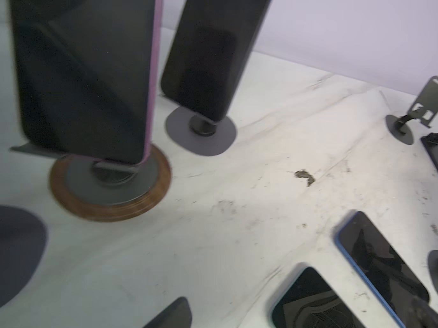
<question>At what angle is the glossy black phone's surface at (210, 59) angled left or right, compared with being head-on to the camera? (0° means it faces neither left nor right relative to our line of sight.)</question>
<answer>22° left</answer>
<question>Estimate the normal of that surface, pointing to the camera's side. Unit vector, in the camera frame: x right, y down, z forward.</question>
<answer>(-0.36, 0.15, -0.92)</answer>
